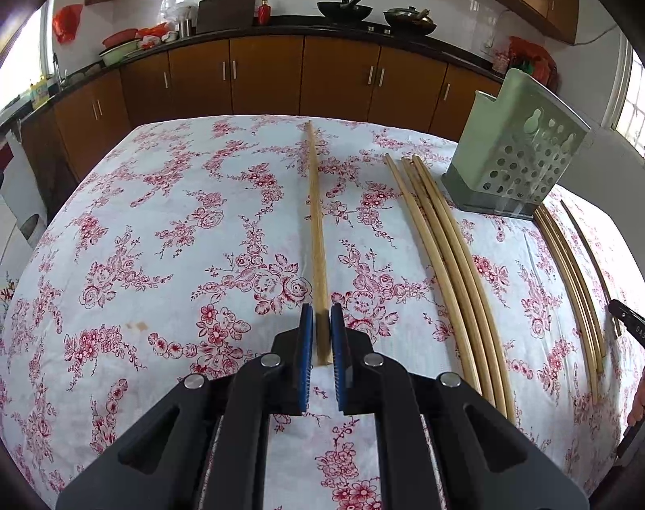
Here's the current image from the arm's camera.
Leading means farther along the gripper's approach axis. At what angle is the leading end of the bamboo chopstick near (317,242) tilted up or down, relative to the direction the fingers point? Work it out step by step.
Ends: upper (310,121); lower (325,364)
Axis, lower to upper (right, down, forward): [-0.06, -0.78, 0.62]
Fingers: [-0.01, -0.28, 0.96]
Result: 35° up
